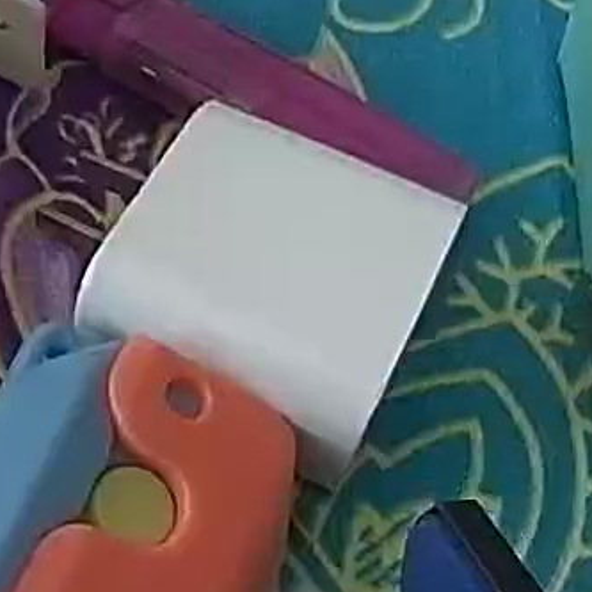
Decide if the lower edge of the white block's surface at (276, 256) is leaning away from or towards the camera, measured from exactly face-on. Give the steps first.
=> Normal (right, down, forward): x=0.12, y=-0.54, z=-0.83
Result: Towards.
